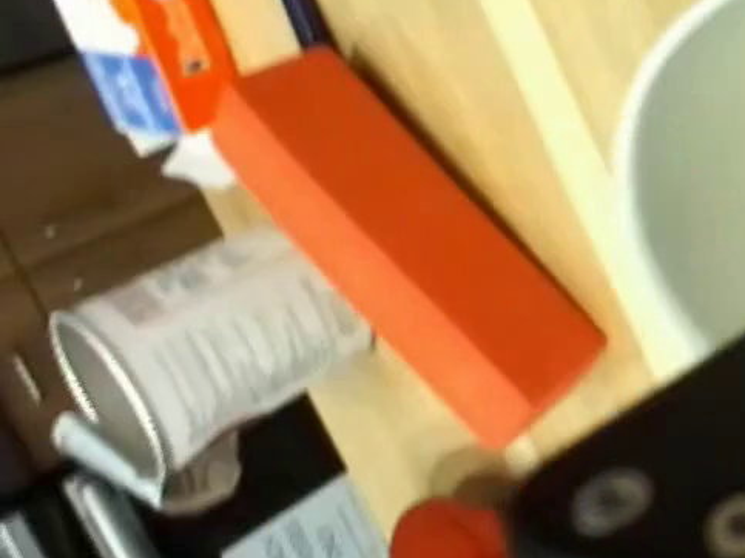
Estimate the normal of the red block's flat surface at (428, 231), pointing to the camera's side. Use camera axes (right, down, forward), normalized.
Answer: (0.14, -0.47, -0.87)
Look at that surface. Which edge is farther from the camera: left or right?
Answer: right
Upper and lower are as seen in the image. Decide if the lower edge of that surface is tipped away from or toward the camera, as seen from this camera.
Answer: toward
